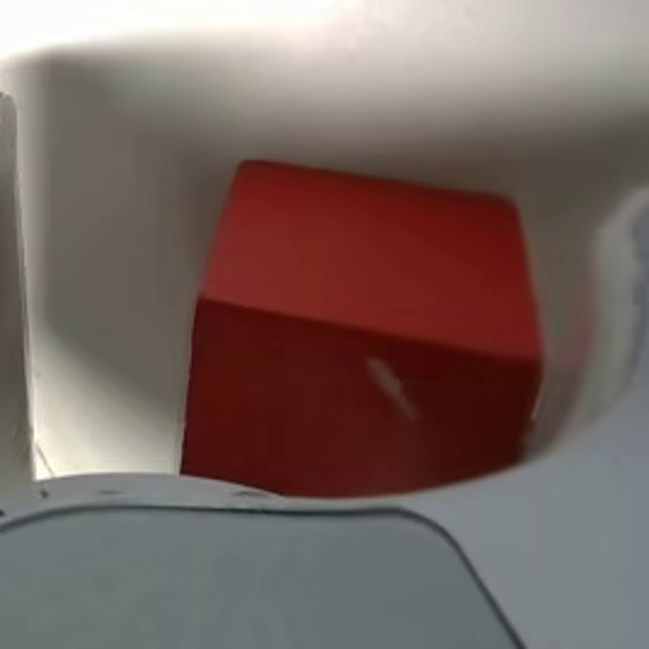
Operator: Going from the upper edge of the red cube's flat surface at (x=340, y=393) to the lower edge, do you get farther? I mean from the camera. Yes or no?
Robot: yes
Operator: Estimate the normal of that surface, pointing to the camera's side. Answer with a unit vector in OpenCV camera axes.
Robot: (-0.07, 0.48, -0.87)
